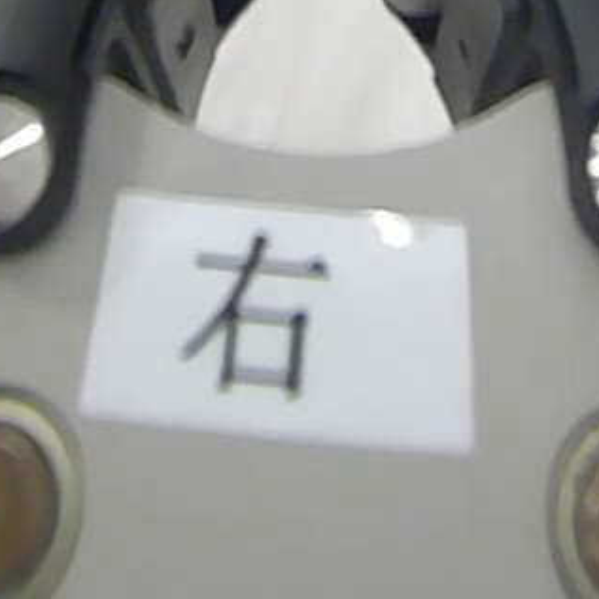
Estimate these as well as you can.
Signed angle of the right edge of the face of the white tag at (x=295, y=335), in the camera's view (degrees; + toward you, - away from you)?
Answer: -1
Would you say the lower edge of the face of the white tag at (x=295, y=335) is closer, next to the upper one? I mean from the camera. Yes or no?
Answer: yes
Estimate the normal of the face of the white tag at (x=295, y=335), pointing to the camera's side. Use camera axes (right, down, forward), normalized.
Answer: (0.02, -0.25, -0.97)
